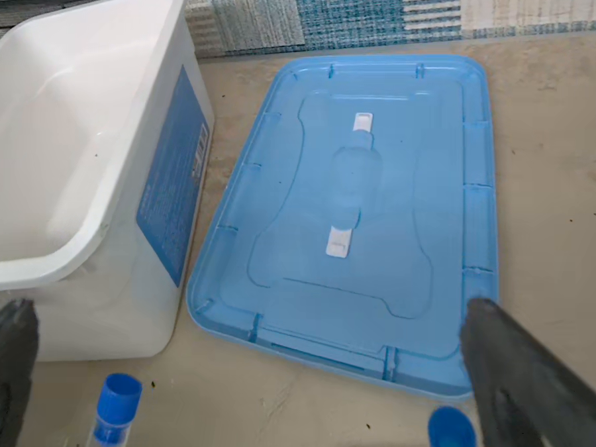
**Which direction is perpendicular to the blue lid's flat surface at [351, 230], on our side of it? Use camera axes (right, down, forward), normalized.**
[-0.21, -0.55, -0.81]

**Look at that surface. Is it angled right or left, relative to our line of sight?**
Left

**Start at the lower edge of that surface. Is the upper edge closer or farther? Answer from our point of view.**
Farther

